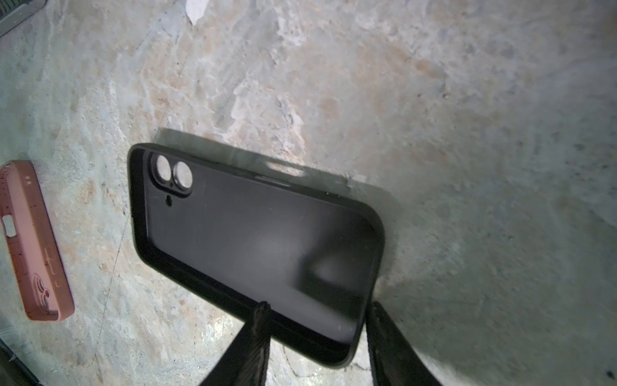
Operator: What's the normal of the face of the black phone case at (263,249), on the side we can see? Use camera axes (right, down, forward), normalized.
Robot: (-0.41, 0.17, -0.90)
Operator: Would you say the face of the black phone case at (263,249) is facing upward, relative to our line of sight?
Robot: nope
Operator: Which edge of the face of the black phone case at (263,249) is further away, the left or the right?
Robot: left
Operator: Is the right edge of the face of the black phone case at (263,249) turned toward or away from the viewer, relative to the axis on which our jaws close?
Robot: toward
